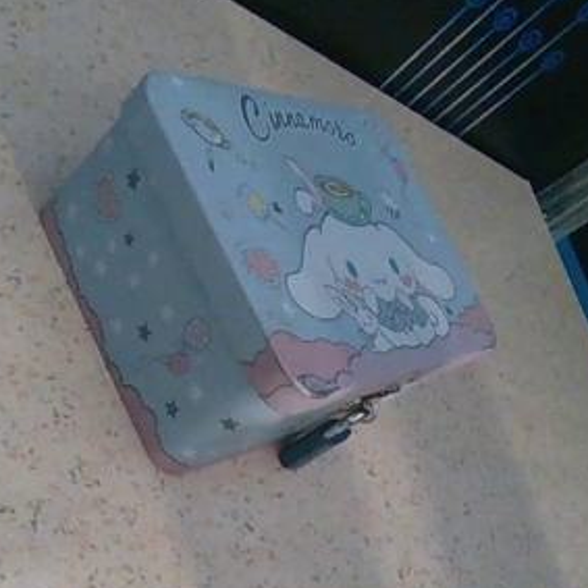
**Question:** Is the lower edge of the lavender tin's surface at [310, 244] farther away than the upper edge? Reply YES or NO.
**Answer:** NO

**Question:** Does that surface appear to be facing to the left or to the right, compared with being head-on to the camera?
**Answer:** Right

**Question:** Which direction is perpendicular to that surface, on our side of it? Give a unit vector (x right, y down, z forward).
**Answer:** x=0.70, y=-0.51, z=-0.51

